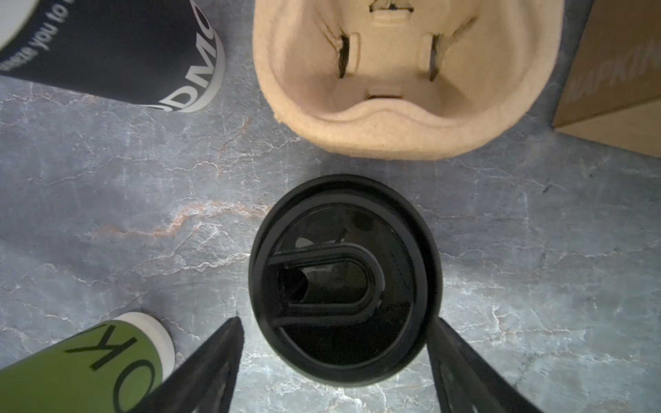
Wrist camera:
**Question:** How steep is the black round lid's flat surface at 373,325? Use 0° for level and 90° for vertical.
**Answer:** 8 degrees

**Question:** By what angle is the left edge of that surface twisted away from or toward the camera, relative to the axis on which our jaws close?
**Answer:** away by 6 degrees

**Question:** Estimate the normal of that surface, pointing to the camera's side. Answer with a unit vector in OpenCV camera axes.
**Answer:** x=-0.11, y=-0.02, z=-0.99

